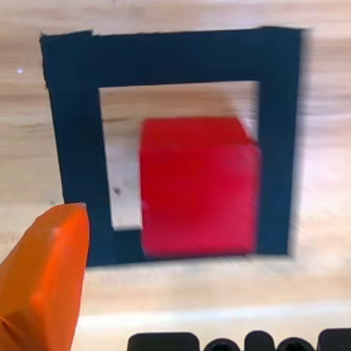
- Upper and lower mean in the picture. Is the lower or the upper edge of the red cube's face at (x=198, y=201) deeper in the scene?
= lower
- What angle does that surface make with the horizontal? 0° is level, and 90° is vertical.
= 1°
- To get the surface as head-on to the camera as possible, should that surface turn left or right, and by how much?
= turn it 5° left
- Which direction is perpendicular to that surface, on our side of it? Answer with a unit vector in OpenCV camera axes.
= [0.04, 0.34, -0.94]
